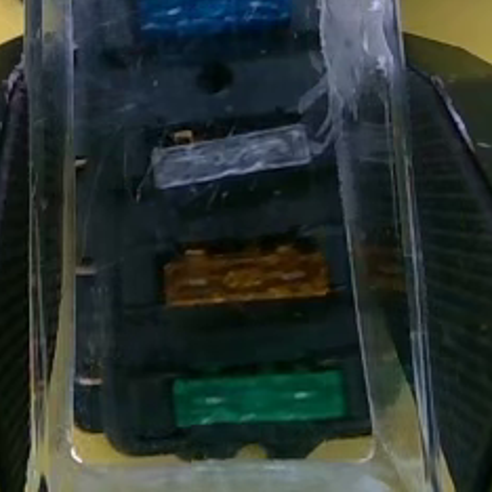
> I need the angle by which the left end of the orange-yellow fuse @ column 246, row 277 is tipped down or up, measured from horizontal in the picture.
5° down
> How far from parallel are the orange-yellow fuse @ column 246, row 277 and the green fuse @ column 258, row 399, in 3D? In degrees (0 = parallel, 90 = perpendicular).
2°
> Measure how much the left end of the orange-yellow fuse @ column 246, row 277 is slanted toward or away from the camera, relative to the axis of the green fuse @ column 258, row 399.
2° away
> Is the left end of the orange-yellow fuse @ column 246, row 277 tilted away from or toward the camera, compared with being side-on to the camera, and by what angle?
2° toward
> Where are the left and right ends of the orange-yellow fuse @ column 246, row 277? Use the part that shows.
column 164, row 283 and column 329, row 270
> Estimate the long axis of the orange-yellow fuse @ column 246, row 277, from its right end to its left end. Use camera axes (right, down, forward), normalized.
[-0.99, 0.10, -0.04]
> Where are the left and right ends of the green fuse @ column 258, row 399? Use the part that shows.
column 173, row 402 and column 344, row 395
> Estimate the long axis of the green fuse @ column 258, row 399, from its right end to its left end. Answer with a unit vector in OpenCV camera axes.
[-1.00, 0.07, -0.06]
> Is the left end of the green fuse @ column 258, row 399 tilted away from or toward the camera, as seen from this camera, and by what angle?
4° toward
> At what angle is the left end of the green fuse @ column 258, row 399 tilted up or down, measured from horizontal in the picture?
2° down
